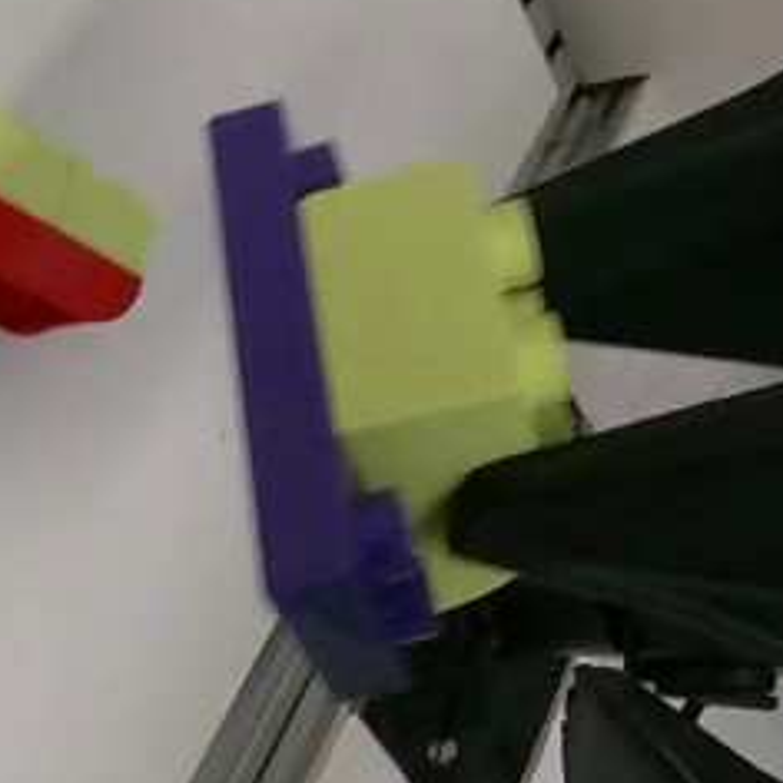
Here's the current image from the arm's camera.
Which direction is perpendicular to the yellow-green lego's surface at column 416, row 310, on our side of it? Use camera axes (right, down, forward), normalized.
(-0.11, -0.48, -0.87)
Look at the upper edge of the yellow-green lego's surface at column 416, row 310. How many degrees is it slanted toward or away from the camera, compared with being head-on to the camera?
33 degrees away from the camera
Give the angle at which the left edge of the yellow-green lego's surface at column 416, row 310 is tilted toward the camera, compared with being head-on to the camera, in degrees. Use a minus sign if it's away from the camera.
-7
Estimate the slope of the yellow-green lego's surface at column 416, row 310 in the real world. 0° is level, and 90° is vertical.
63 degrees
